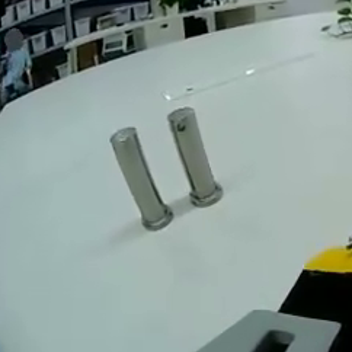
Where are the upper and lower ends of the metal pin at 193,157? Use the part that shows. 180,108 and 210,204
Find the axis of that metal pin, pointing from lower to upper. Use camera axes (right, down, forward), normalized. (-0.31, -0.81, -0.50)
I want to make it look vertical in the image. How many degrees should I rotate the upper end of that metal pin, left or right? Turn it right by 17°.
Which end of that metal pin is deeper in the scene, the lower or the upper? Lower.
